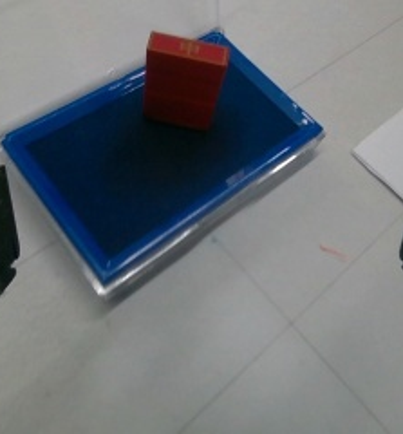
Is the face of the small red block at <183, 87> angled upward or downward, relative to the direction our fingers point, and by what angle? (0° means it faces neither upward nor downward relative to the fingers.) 45 degrees downward.
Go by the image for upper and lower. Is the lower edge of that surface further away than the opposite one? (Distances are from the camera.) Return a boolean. True
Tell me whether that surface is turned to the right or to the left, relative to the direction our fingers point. To the left.
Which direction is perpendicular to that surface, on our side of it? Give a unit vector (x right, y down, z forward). (-0.11, 0.88, -0.47)
